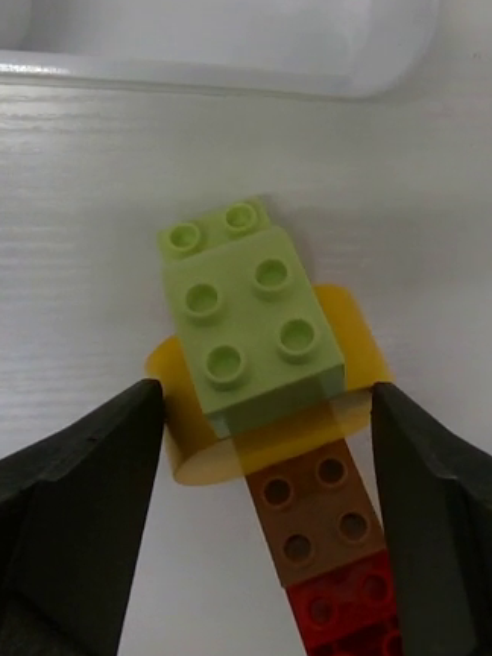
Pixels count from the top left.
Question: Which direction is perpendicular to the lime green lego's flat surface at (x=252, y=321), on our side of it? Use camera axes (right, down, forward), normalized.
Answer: (-0.13, -0.45, -0.89)

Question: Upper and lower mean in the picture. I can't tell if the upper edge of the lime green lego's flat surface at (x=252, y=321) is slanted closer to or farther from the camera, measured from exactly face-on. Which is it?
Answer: farther

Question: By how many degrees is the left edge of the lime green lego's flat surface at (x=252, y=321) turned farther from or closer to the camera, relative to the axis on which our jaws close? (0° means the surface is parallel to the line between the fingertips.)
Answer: farther by 3°

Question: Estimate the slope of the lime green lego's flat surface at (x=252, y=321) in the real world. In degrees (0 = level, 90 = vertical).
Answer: 50°

